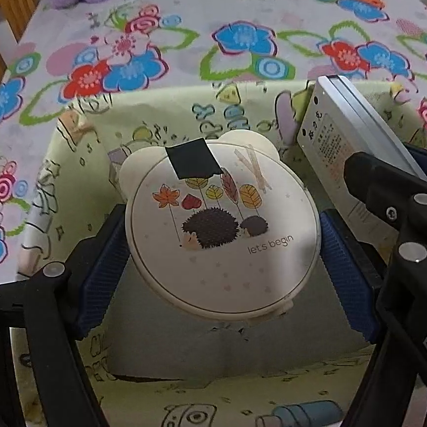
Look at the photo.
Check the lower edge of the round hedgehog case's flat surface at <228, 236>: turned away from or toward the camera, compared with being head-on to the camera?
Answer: toward the camera
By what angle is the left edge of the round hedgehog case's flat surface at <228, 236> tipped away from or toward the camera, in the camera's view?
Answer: 12° toward the camera
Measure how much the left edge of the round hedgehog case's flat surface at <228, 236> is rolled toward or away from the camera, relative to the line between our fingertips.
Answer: 10° toward the camera
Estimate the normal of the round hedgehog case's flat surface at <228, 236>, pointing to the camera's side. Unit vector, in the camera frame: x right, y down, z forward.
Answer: (0.16, -0.43, -0.89)
